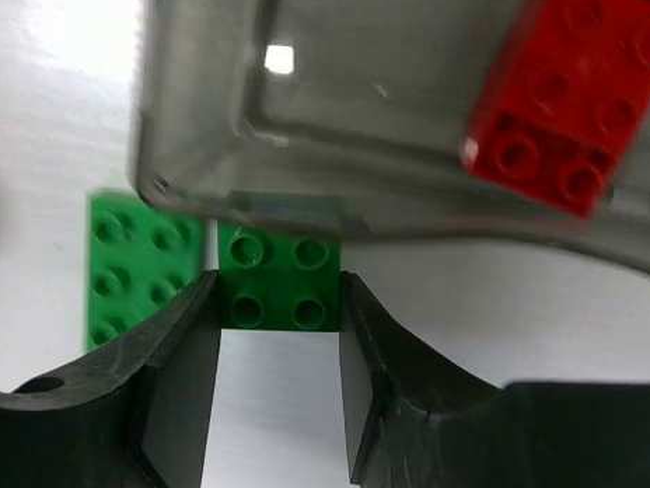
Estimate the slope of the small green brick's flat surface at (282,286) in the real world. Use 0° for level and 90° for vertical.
7°.
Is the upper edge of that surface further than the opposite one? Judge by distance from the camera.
No.
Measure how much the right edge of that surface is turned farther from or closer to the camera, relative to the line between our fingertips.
1° farther.
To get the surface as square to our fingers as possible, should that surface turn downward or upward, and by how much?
Turn it 39° down.
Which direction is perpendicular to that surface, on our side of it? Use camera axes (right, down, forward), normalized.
x=0.06, y=0.23, z=-0.97
